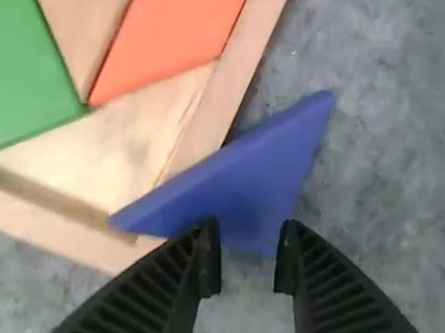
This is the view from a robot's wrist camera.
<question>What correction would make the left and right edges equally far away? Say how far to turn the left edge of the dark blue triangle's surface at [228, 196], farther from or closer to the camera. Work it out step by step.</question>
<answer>Normal (right, down, forward): [0.20, 0.37, -0.91]
Result: Turn it 13° farther from the camera.</answer>
